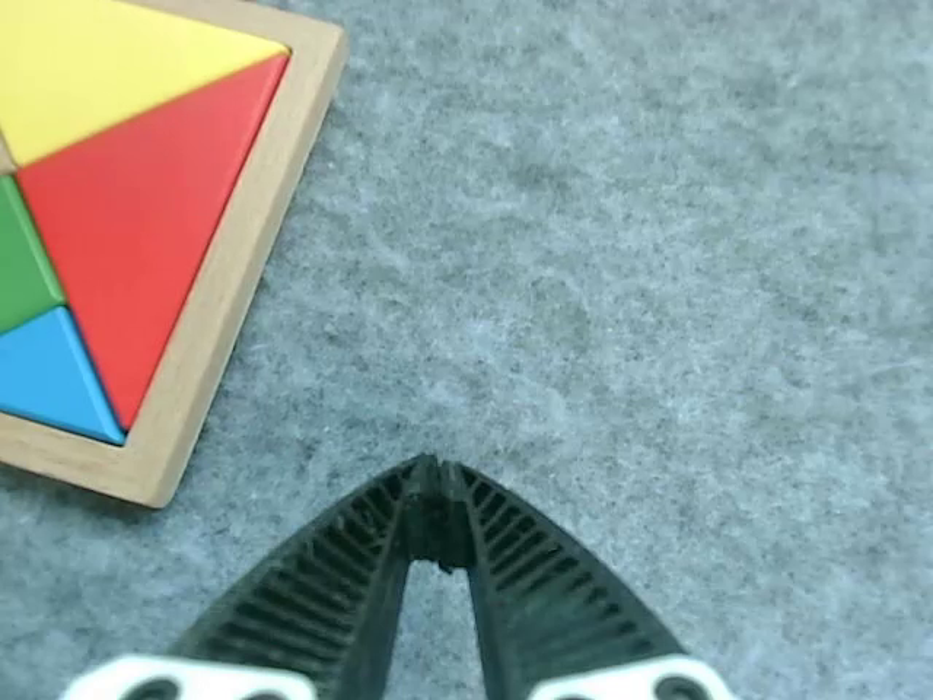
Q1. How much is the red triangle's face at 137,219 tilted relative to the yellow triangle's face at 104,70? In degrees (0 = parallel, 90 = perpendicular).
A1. 1 degree

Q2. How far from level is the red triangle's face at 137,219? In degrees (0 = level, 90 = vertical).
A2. 2 degrees

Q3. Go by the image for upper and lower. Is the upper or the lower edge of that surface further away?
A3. The upper edge

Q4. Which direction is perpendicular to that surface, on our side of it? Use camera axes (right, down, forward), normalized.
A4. (0.03, -0.22, -0.97)

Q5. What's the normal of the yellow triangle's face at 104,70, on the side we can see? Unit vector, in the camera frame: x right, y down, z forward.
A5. (0.02, -0.24, -0.97)

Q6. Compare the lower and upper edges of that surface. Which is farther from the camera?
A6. The upper edge

